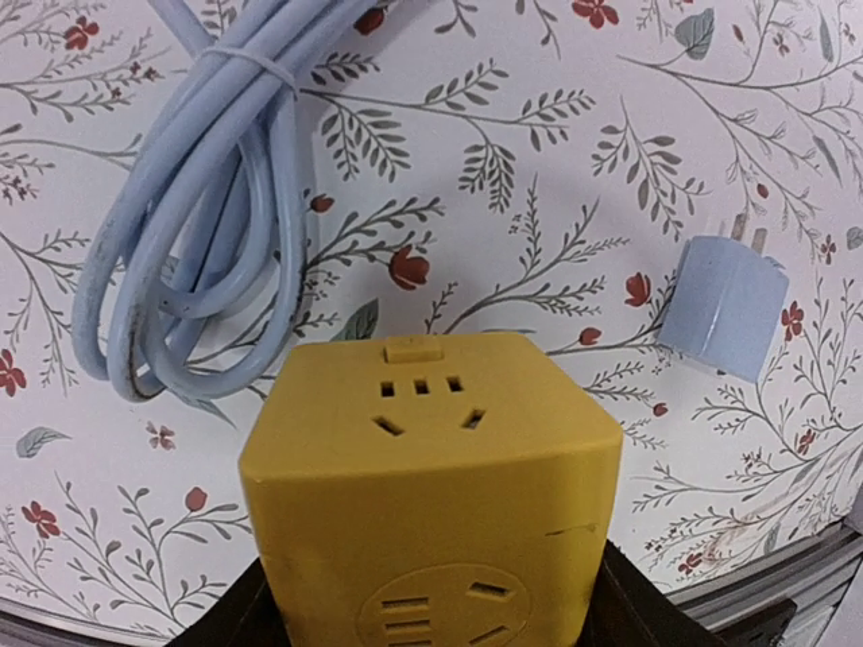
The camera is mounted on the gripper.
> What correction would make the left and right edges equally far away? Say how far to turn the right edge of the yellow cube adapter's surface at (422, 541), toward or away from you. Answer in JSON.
{"turn": "toward", "degrees": 9}
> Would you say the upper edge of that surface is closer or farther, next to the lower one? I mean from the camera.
Closer
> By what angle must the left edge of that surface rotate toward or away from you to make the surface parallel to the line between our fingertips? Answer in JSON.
{"turn": "away", "degrees": 8}
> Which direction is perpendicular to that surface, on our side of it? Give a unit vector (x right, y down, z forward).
[0.14, 0.21, -0.97]
